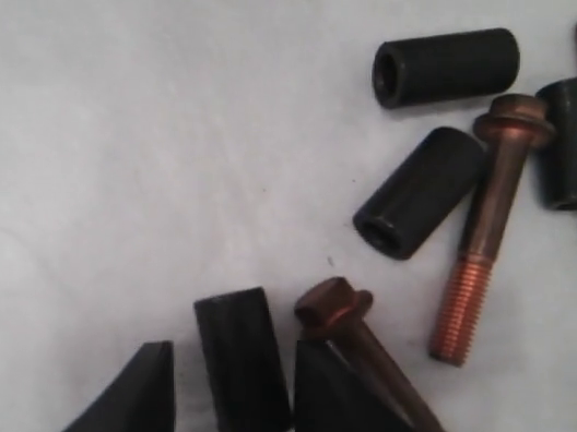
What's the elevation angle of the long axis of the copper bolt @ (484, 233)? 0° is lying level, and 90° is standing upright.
5 degrees.
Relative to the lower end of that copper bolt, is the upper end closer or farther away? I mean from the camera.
Farther away.
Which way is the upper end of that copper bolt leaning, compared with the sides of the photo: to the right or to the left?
To the right.
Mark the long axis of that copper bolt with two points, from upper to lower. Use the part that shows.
(525, 95) and (445, 362)
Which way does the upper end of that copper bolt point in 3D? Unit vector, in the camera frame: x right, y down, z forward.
x=0.29, y=-0.95, z=0.12
